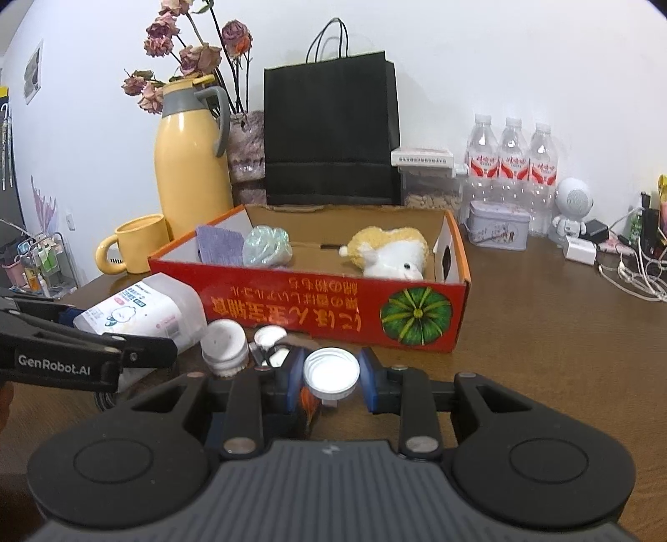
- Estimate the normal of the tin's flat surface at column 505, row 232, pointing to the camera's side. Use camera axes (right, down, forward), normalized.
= (-0.25, 0.38, -0.89)
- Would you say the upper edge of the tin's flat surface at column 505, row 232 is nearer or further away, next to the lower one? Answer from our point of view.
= nearer
